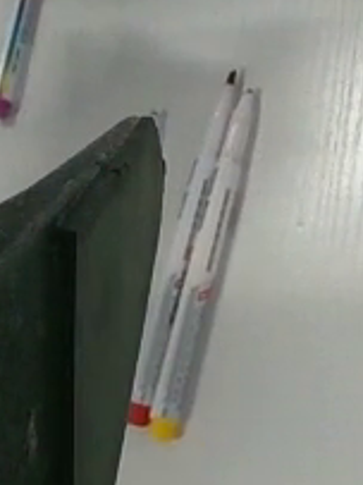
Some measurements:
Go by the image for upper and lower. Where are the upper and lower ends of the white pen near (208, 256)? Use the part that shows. (252, 88) and (159, 439)
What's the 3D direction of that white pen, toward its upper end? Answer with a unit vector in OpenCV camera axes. [0.26, -0.96, 0.09]
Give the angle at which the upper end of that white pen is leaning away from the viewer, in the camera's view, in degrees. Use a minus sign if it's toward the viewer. 5
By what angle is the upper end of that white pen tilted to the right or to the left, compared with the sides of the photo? right by 15 deg
